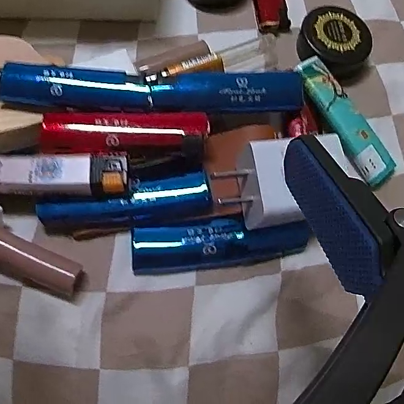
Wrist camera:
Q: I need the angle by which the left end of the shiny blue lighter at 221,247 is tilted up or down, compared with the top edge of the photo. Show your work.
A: Ends: left 131,250; right 310,235
Result: 5° down
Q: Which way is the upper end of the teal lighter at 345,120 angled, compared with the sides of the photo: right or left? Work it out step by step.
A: Ends: upper 302,61; lower 384,181
Result: Left
